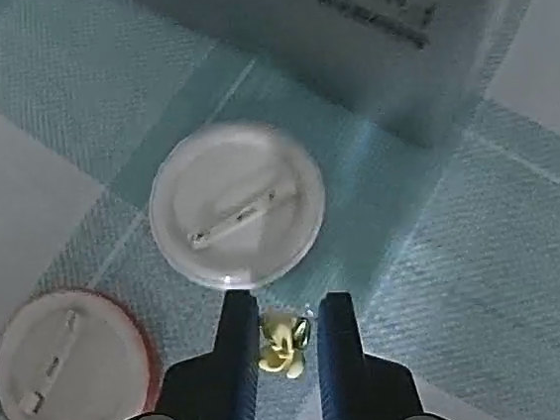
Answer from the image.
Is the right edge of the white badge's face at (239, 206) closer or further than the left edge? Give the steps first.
Normal (right, down, forward): x=-0.10, y=-0.32, z=-0.94
Result: Closer.
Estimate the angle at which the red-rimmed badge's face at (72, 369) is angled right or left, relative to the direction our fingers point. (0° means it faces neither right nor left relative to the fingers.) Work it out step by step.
Normal (right, down, forward): x=-0.08, y=-0.32, z=-0.95
Fingers: x=0.01, y=-0.35, z=0.94
Result: 5 degrees left.
